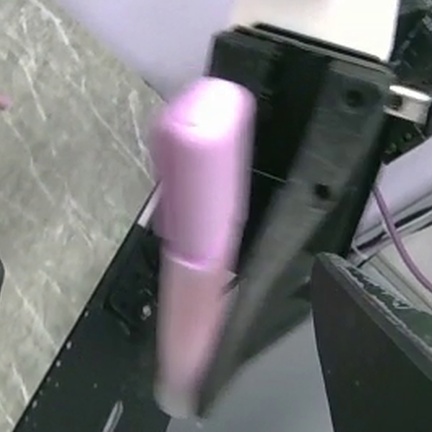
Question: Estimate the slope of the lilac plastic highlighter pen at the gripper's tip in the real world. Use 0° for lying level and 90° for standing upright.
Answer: 54 degrees

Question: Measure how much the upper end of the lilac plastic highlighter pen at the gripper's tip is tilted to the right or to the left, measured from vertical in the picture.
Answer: 5 degrees right

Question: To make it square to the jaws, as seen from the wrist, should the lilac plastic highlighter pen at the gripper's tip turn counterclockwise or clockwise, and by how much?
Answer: turn it 3 degrees CCW

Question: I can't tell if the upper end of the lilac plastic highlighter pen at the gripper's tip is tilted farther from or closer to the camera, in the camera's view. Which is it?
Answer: closer

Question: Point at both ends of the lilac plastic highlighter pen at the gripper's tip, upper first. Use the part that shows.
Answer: (212,78) and (181,417)

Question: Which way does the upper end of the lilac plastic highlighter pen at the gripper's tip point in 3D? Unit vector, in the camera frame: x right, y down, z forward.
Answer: x=0.09, y=-0.76, z=-0.64

